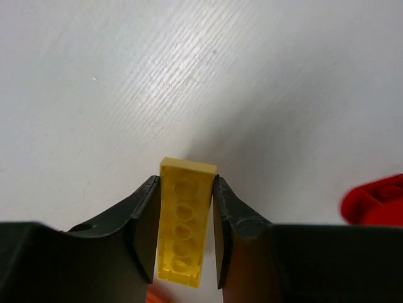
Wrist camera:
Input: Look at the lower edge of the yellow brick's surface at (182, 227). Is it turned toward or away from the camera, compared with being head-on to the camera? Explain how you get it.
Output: Normal (right, down, forward): [-0.13, 0.33, -0.94]
Result: Away from the camera
